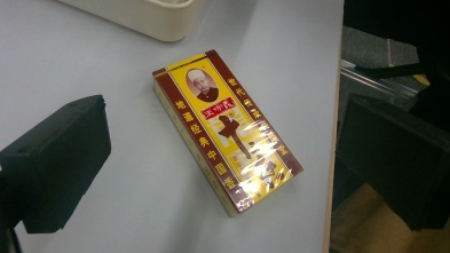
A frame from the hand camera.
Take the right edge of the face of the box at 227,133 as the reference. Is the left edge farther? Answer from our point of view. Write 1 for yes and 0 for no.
0
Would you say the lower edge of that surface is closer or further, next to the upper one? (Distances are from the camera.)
closer
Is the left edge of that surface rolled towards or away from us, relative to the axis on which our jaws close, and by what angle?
towards by 10 degrees
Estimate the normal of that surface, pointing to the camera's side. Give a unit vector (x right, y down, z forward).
x=0.24, y=-0.42, z=-0.88
